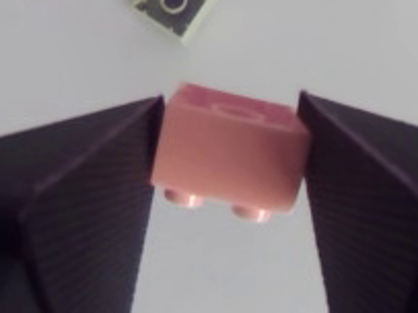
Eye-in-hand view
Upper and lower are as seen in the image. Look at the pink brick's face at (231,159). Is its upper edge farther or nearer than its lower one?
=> Nearer
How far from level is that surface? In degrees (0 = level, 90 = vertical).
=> 15 degrees
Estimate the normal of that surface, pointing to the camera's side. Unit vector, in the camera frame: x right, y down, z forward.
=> (-0.08, 0.30, -0.95)
